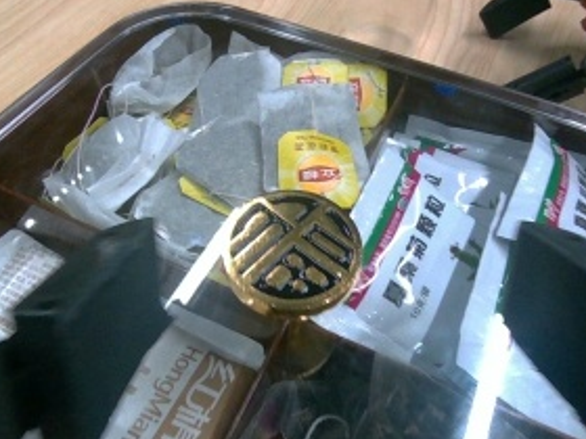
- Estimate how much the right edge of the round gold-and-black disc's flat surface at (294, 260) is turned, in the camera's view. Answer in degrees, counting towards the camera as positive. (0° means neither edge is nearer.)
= -1
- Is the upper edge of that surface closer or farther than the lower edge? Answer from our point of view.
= Farther
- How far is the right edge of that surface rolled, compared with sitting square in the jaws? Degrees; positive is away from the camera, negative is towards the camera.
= 1
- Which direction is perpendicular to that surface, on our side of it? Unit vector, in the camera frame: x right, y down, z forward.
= (0.01, -0.54, -0.84)
